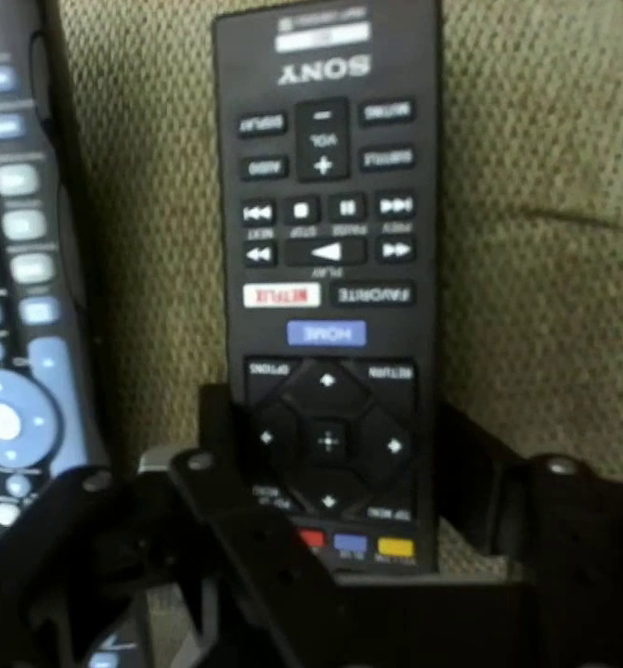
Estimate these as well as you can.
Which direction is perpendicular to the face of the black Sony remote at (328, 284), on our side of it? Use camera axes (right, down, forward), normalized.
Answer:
x=-0.19, y=0.18, z=-0.96
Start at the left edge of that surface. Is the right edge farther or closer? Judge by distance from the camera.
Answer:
closer
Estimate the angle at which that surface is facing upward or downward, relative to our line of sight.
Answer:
7° down
